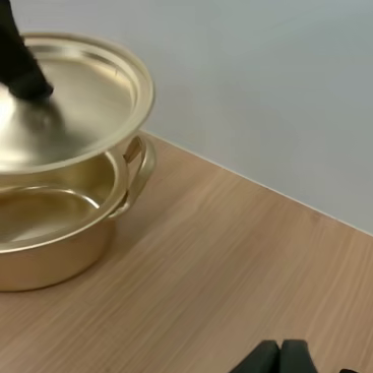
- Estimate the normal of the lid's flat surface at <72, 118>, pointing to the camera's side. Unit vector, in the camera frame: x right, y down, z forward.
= (-0.05, -0.61, -0.79)
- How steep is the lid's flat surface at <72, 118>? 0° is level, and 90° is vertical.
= 14 degrees
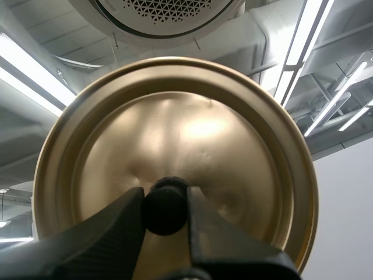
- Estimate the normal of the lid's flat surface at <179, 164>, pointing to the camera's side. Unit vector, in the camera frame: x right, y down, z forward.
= (-0.05, -0.07, -1.00)
